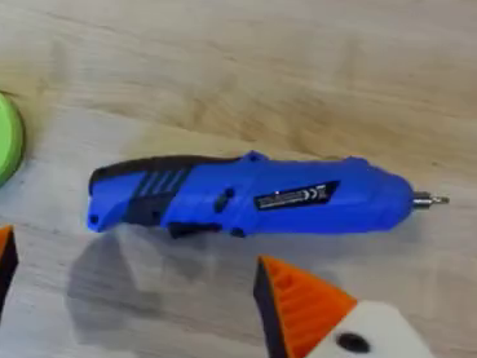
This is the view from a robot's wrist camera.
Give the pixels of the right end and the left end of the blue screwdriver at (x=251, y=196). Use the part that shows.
(x=447, y=201) and (x=87, y=192)
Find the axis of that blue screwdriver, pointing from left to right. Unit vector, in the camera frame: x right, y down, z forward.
(1.00, 0.03, 0.07)
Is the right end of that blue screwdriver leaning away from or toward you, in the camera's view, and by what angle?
6 deg away
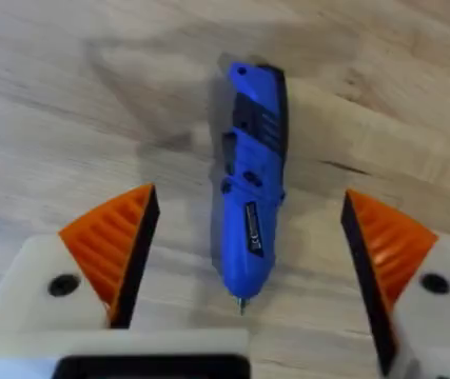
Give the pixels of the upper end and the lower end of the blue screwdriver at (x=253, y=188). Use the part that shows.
(x=266, y=64) and (x=241, y=313)
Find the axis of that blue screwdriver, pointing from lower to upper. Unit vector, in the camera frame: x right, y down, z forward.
(0.08, -0.97, -0.23)
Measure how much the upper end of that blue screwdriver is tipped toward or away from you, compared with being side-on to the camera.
14 deg toward
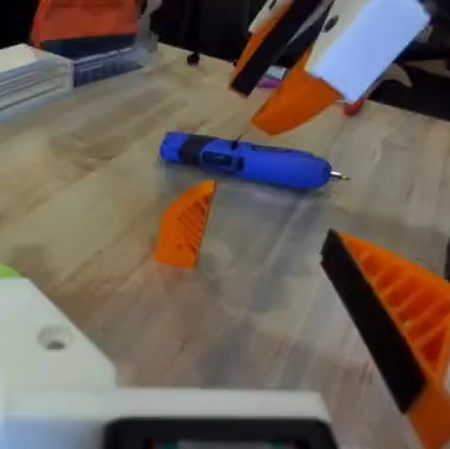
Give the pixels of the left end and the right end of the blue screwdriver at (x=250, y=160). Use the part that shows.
(x=161, y=143) and (x=347, y=180)
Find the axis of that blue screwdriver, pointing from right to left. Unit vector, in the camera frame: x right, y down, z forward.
(-0.97, -0.24, 0.01)
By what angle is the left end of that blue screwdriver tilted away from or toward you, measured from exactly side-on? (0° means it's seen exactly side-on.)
0 deg
